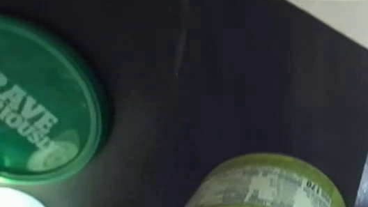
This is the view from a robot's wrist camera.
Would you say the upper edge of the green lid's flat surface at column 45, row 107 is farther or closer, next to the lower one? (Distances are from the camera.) Closer
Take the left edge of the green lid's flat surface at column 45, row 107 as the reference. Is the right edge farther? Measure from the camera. No
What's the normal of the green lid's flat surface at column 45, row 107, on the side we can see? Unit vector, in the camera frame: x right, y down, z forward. (-0.36, 0.35, -0.86)
